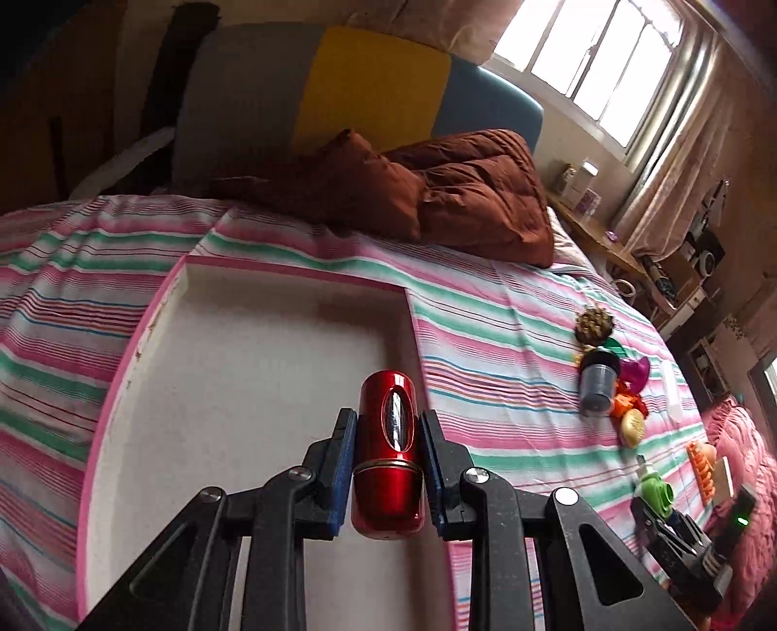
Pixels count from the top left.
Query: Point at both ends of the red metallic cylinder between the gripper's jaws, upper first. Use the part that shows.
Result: [388, 369] and [385, 538]
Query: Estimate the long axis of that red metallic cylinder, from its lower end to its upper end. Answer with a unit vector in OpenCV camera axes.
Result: [0.01, -0.61, 0.79]
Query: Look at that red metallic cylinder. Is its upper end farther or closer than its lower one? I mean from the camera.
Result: farther
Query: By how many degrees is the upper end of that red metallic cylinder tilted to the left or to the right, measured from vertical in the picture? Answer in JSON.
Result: {"direction": "right", "degrees": 1}
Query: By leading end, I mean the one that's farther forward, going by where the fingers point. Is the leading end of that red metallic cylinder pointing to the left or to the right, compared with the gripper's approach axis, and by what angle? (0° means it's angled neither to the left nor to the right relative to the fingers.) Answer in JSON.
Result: {"direction": "right", "degrees": 1}
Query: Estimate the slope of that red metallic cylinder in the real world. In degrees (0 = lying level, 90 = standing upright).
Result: 7°
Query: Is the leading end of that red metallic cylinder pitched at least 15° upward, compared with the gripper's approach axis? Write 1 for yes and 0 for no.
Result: 1
